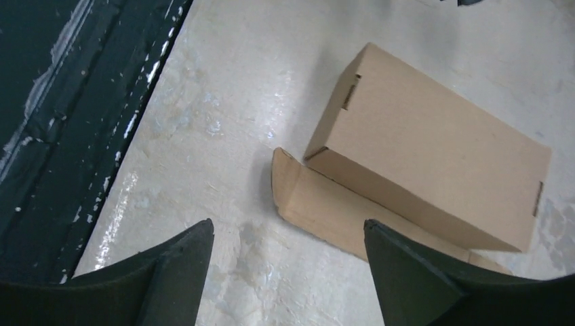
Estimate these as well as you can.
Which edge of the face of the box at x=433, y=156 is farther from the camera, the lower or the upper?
the upper edge

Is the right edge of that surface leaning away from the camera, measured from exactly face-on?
yes

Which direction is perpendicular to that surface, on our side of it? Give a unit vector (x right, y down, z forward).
x=0.21, y=-0.17, z=-0.96

